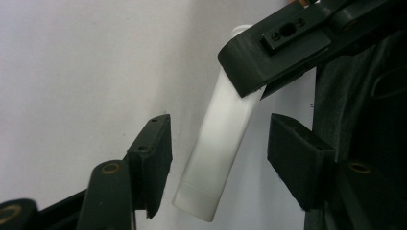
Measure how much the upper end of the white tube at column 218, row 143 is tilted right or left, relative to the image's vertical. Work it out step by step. Ends: upper column 242, row 76; lower column 191, row 214
Result: 20° right
